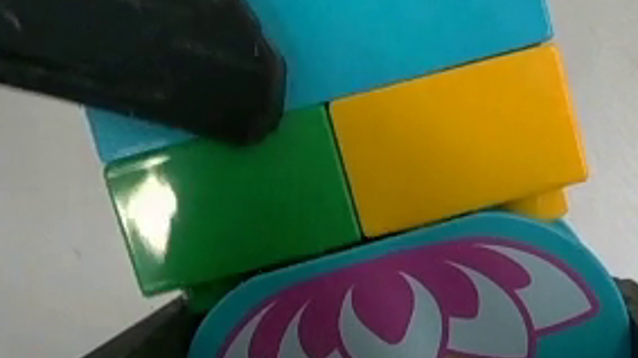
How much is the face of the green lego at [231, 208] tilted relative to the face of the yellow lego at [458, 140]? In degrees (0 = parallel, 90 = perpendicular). 6°
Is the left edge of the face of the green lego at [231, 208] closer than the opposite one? nope
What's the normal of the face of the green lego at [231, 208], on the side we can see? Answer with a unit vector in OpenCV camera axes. (-0.23, 0.10, -0.97)
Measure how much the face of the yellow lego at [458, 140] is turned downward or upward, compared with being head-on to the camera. 4° downward
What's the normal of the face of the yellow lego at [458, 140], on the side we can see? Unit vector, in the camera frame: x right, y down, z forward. (-0.13, 0.10, -0.99)
